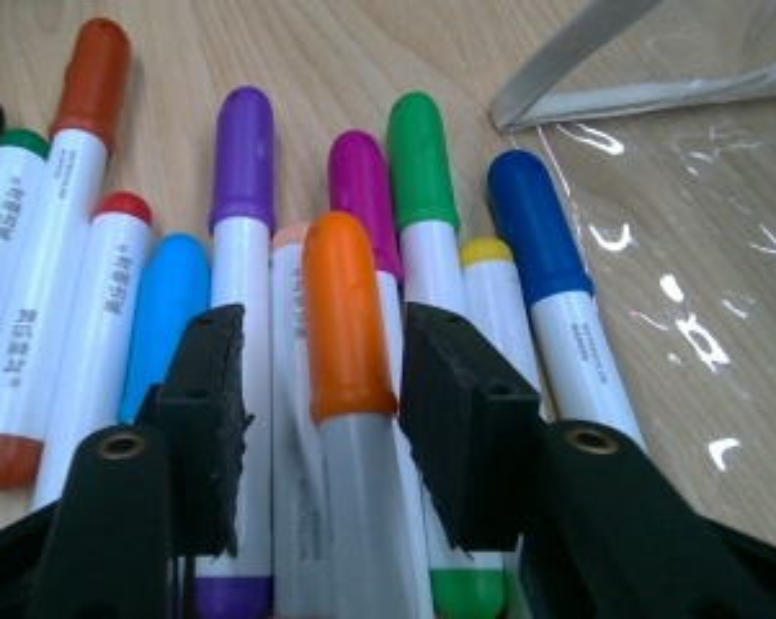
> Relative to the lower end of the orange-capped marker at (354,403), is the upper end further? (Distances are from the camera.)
Yep
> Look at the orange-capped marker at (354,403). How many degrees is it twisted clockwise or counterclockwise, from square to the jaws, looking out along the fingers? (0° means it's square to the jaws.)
3° CCW
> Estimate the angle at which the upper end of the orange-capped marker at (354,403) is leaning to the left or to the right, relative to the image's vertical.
5° left
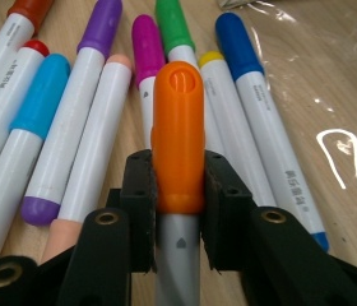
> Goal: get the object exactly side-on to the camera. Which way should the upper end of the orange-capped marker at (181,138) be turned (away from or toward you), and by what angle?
Turn it 7° toward me
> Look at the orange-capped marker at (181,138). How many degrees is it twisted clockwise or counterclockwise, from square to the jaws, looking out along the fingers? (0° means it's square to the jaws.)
1° CW
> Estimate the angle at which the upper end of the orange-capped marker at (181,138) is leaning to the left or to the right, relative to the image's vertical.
1° right
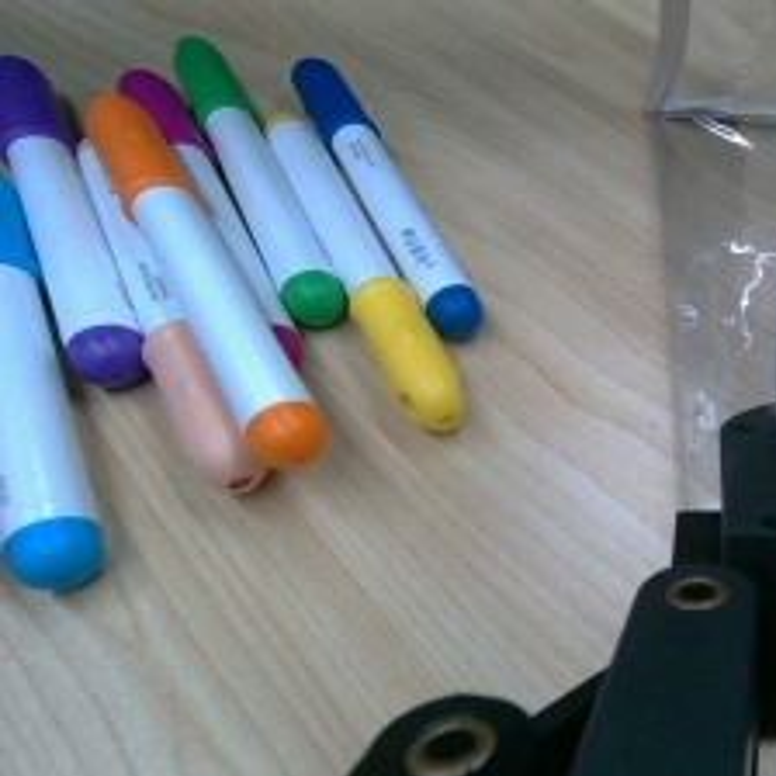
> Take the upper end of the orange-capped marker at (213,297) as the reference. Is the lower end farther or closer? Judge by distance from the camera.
Closer
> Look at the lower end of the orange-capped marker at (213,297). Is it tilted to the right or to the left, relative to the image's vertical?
Right
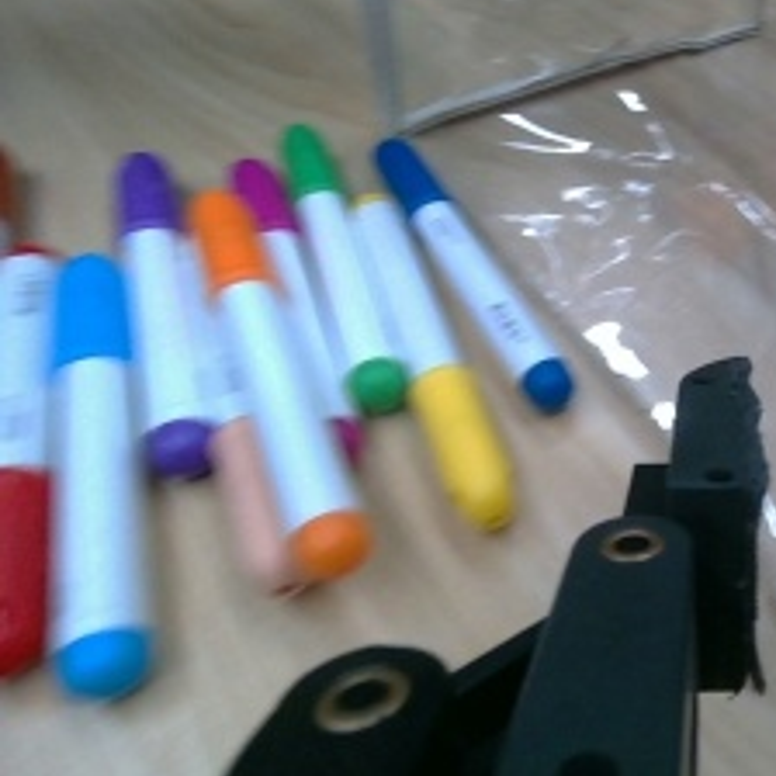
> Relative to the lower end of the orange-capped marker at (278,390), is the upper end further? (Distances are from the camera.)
Yep
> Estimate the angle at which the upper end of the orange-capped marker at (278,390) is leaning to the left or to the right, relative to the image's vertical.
19° left
